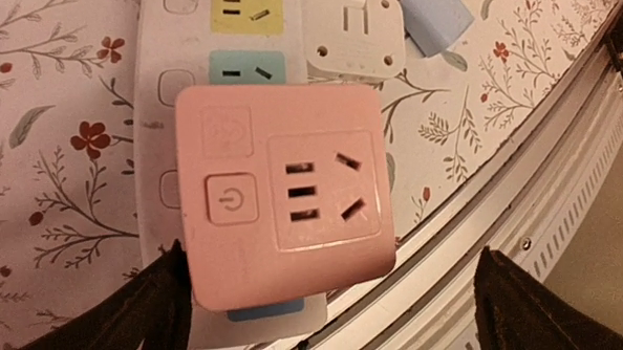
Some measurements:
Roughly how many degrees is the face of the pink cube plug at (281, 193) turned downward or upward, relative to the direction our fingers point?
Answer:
39 degrees up
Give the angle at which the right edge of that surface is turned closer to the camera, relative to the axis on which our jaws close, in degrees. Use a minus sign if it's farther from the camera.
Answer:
-22
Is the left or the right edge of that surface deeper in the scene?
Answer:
right
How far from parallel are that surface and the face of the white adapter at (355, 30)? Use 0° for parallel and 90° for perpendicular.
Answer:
2 degrees
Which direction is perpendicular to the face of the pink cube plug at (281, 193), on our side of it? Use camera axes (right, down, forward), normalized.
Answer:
(0.32, 0.00, -0.95)
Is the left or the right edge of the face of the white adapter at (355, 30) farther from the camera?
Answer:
right
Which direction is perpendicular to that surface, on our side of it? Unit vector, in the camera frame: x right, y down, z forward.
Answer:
(0.34, -0.01, -0.94)
